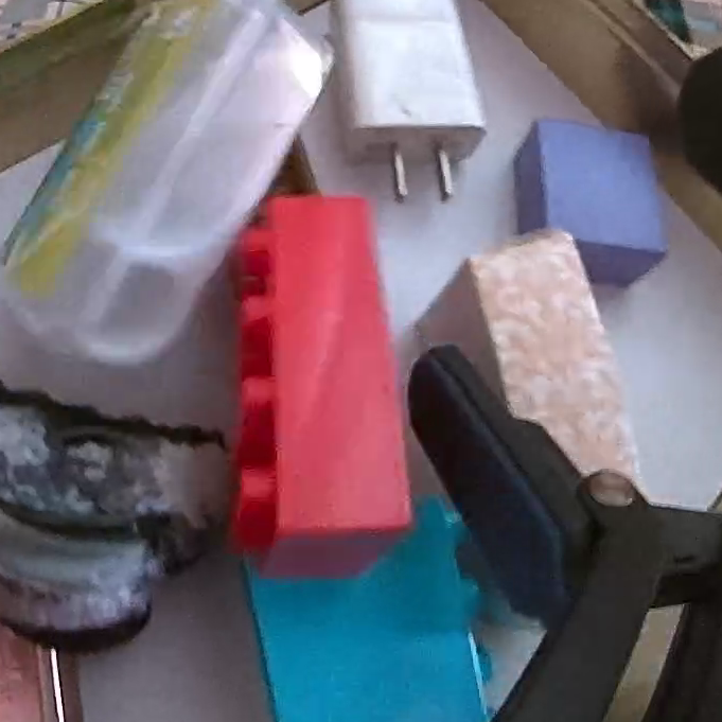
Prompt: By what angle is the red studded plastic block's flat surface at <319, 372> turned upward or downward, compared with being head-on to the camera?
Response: Up by 23 deg

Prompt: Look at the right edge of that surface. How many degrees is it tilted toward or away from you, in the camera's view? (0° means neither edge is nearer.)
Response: Away by 7 deg

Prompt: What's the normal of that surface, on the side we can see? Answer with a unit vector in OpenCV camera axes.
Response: x=0.17, y=-0.41, z=-0.90

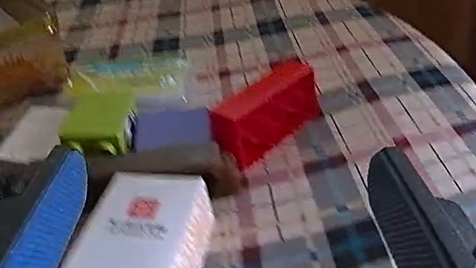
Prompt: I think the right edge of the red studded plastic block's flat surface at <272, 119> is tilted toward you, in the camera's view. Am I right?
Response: No

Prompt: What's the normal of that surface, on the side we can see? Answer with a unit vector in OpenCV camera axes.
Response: x=0.70, y=0.25, z=-0.67

